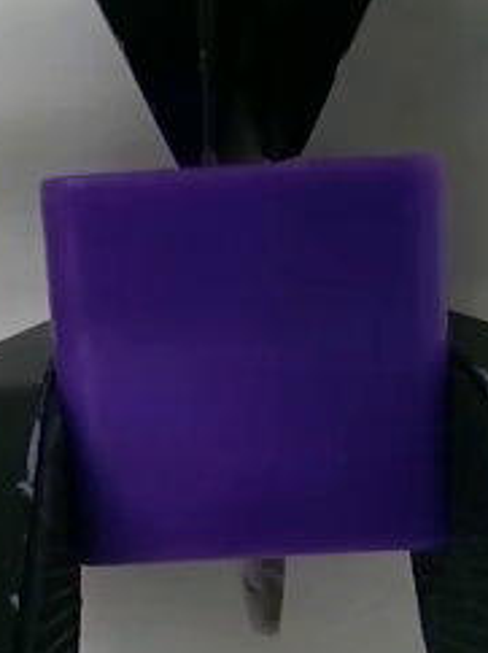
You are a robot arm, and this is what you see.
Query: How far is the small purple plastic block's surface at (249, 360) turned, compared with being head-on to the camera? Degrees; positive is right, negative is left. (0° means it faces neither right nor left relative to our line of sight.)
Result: 4
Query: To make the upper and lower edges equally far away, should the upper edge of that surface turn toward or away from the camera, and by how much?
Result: turn it away from the camera by 12°
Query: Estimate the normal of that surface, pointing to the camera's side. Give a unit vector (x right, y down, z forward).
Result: [0.06, 0.18, -0.98]
